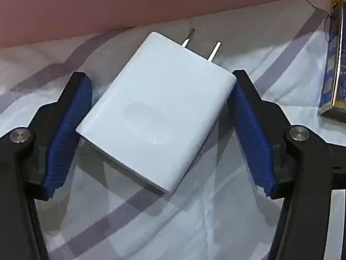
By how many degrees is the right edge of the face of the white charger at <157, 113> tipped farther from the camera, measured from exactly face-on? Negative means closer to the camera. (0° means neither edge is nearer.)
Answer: 5
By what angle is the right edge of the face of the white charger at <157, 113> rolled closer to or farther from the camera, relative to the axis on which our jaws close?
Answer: 4 degrees farther.
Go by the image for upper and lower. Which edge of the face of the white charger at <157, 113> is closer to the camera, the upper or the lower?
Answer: Lower.
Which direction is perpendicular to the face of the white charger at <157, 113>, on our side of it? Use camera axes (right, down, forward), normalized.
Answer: x=0.14, y=-0.15, z=-0.98
